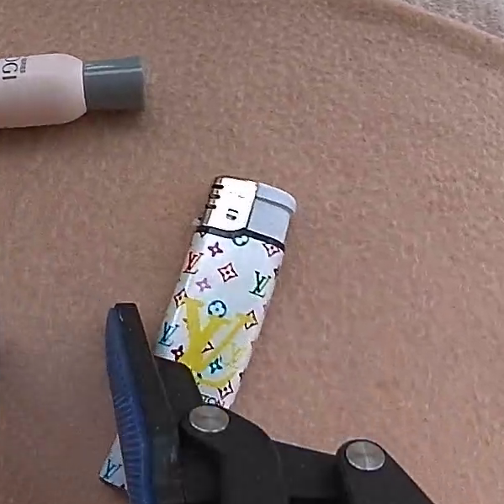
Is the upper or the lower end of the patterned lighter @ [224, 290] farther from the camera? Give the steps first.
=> Ends: upper [254, 181]; lower [189, 396]
Axis, lower to upper (right, down, forward): (0.26, -0.94, 0.22)
Result: the upper end
